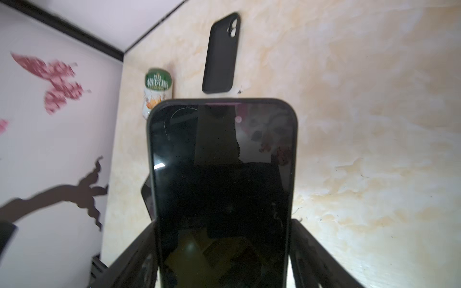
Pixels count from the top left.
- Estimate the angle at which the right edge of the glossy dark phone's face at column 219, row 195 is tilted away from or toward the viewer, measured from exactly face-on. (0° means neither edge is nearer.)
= 1 deg away from the viewer
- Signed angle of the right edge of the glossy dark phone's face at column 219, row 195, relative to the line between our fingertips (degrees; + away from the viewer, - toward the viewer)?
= 1
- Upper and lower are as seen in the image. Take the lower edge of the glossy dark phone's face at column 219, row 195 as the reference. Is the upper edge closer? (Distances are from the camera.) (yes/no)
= yes
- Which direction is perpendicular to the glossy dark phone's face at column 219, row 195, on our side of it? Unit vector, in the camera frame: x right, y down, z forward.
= x=0.07, y=0.18, z=-0.98
